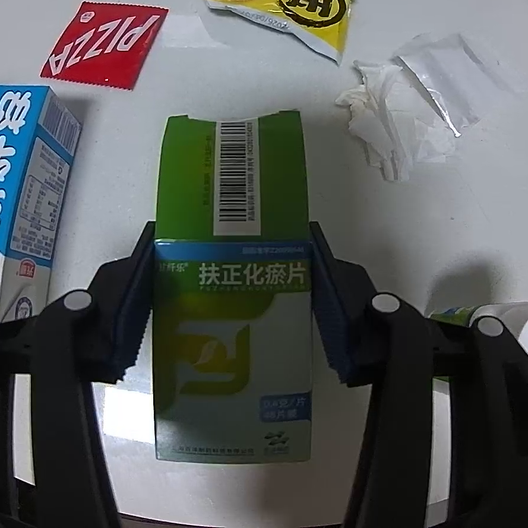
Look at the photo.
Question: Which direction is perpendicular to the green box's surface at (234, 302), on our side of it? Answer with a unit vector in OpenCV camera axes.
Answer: (0.08, -0.14, -0.99)

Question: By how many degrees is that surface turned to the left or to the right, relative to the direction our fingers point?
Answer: 0 degrees.

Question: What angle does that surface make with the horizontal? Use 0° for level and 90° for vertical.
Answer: 2 degrees.

